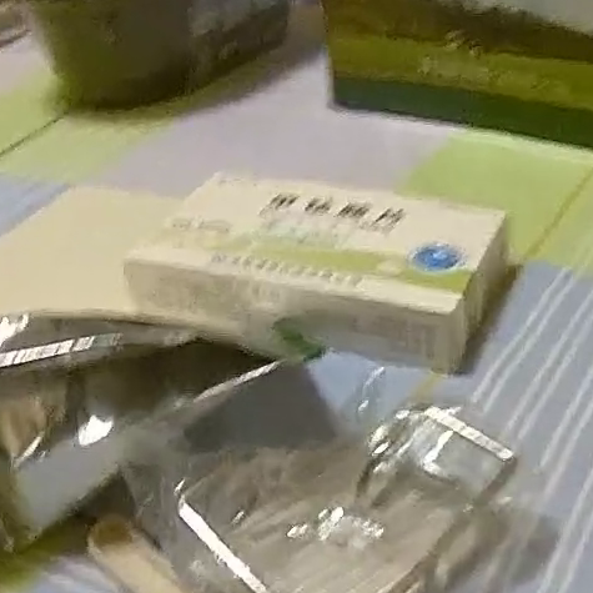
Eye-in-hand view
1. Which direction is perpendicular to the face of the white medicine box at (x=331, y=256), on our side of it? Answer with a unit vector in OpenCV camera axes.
[-0.09, -0.83, -0.56]
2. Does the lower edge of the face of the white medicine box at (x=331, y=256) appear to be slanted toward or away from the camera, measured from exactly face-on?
Toward the camera
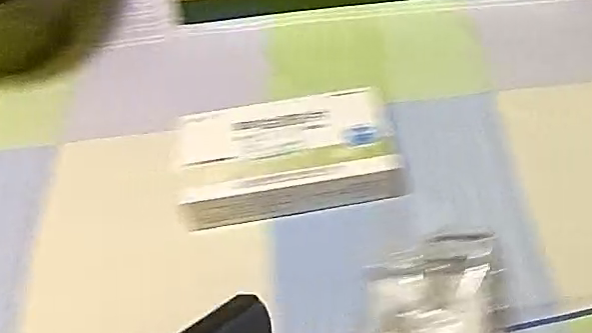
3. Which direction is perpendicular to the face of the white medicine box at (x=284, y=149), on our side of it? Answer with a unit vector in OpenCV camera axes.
[-0.10, -0.67, -0.74]
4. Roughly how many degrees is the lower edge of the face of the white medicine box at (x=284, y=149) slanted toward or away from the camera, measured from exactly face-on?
Toward the camera by 43°
